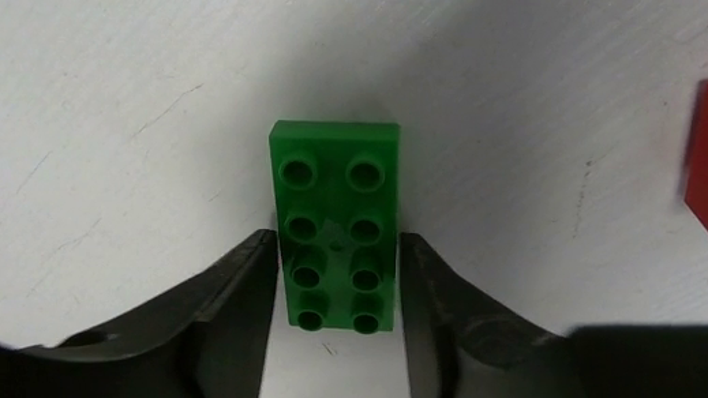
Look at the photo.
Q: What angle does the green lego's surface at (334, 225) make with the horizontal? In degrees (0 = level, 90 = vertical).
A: 2 degrees
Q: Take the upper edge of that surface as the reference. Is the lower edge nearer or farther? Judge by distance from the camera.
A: Farther
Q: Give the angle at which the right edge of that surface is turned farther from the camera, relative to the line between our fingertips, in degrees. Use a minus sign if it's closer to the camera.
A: -3
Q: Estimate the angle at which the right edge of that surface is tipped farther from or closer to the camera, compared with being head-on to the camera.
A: Closer by 7 degrees
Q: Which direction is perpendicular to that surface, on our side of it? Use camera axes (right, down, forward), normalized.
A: [-0.07, 0.51, -0.86]
